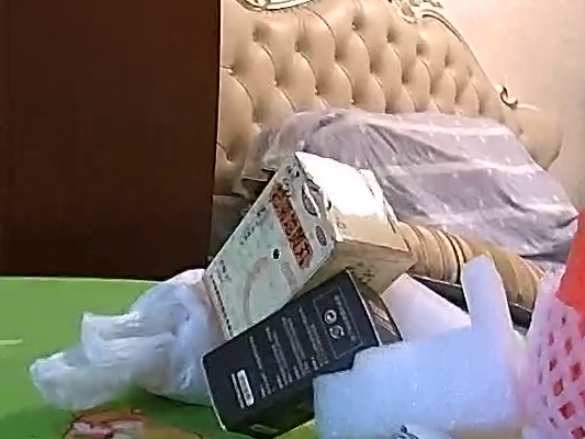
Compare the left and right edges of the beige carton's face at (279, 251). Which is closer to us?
the right edge
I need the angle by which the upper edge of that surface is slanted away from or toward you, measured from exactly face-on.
away from me by 8 deg
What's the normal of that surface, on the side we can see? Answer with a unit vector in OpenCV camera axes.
x=-0.79, y=-0.10, z=-0.61
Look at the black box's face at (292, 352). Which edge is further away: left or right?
the left edge
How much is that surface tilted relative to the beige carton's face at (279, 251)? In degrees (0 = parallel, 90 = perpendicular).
24 deg
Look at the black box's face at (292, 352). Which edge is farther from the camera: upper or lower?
the upper edge
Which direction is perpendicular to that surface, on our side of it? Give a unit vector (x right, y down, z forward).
x=-0.52, y=-0.37, z=-0.77
